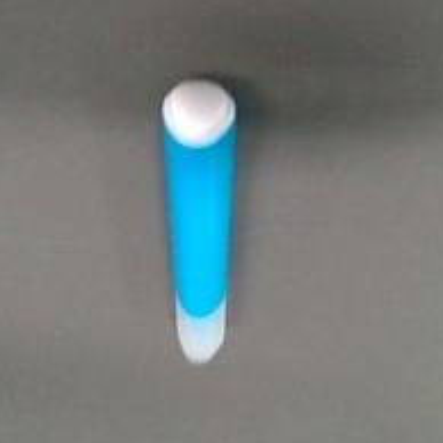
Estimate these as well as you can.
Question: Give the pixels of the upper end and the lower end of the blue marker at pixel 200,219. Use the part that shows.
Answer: 198,81 and 201,362

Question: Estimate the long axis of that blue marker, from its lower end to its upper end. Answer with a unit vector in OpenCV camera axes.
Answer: (0.01, -0.50, -0.86)

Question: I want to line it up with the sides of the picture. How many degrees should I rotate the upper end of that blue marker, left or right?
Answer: Turn it 1 degree right

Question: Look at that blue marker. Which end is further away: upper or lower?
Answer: Lower

